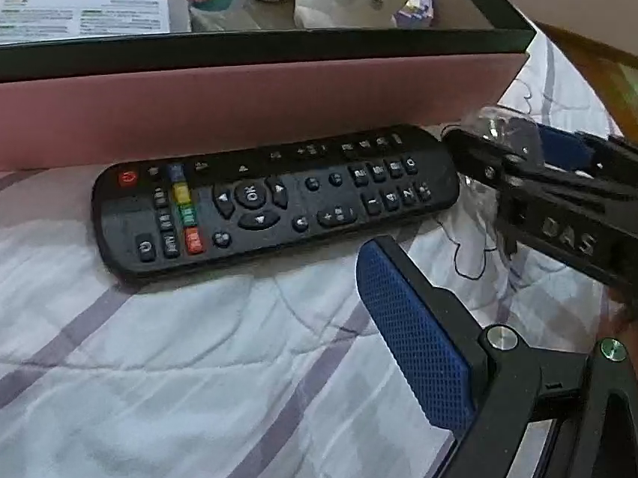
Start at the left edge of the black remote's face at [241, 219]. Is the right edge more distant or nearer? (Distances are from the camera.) More distant
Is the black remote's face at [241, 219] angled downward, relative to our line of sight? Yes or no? No
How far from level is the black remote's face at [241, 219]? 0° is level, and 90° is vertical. 3°
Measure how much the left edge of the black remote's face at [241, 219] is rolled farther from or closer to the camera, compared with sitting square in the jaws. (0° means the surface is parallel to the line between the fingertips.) 3° closer to the camera
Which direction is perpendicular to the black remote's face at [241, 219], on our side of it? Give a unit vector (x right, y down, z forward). [0.35, -0.38, -0.85]
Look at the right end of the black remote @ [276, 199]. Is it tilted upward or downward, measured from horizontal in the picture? Upward
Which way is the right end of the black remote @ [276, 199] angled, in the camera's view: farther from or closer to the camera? Farther from the camera
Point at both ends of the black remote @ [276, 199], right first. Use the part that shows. [454, 161] and [93, 224]
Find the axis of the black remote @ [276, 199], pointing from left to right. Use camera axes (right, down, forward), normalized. [0.88, -0.18, 0.44]
